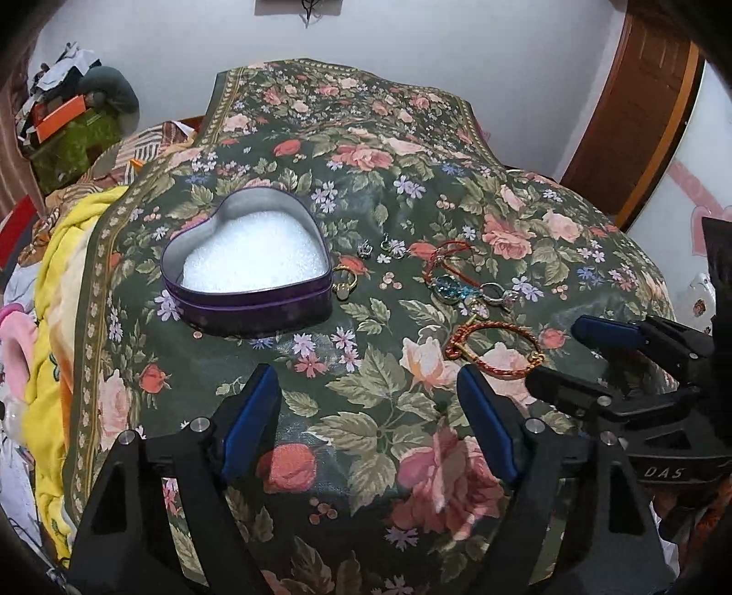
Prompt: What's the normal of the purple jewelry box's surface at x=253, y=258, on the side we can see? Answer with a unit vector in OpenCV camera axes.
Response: (0.11, -0.60, -0.79)

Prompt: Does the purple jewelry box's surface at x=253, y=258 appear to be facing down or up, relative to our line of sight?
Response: up

